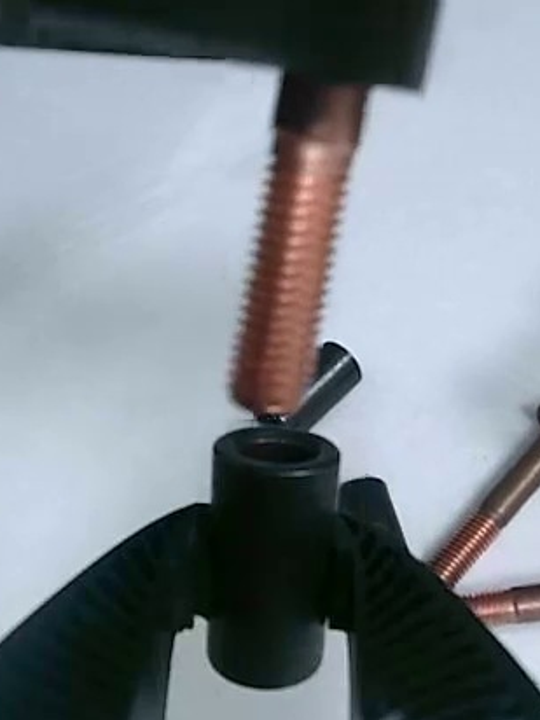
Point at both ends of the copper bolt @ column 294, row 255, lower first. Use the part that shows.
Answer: column 265, row 416 and column 325, row 78
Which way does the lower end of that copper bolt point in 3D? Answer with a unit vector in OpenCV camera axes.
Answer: [-0.18, 0.98, 0.10]
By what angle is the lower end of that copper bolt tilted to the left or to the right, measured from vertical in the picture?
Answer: 10 deg left
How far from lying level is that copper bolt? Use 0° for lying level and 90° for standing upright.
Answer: 45 deg
